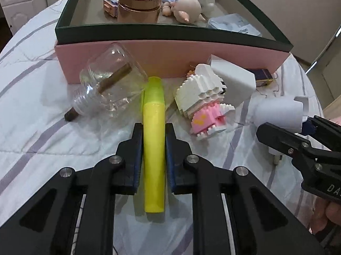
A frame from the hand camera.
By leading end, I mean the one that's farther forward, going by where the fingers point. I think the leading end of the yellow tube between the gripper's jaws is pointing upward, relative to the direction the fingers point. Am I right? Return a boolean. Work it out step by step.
Ends: upper <152, 76>; lower <155, 212>
Axis, lower to upper (right, down, forward): (-0.05, -0.97, 0.23)
Fingers: (-0.12, -0.50, 0.86)
Result: true
